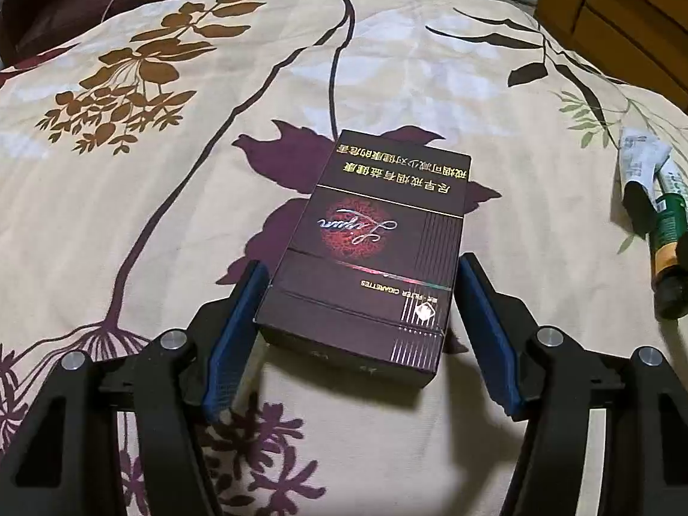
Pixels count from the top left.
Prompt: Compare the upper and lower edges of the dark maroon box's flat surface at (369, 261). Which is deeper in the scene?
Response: upper

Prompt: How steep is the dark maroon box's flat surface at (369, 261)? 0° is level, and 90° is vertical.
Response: 2°

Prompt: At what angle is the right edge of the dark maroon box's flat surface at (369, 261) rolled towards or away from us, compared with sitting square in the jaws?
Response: 0°

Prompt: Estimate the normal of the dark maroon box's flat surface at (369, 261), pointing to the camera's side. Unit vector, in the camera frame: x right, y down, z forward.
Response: [-0.02, -0.47, -0.88]

